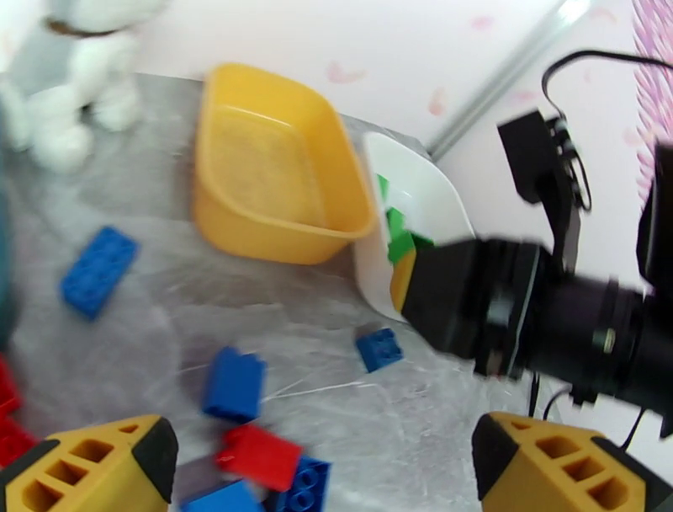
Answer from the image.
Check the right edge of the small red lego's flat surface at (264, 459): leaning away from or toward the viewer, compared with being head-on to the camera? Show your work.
Normal (right, down, forward): [0.54, -0.53, -0.65]
Result: Away.
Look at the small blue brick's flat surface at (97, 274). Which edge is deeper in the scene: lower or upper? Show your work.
Normal (right, down, forward): [0.58, -0.49, -0.65]
Result: Upper.
